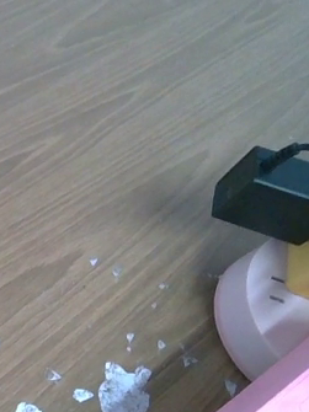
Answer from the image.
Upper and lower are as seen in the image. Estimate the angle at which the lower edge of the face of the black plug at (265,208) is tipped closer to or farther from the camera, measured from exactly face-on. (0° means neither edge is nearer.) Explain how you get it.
Normal (right, down, forward): x=-0.37, y=0.70, z=-0.61
Result: farther from the camera by 47°
